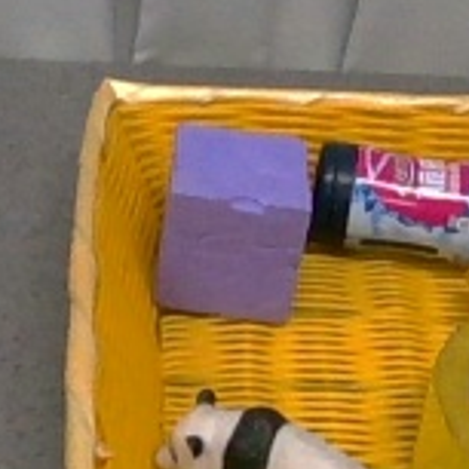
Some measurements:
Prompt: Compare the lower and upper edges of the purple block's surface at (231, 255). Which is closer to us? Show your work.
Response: Normal (right, down, forward): (0.01, 0.59, -0.81)
Result: Upper.

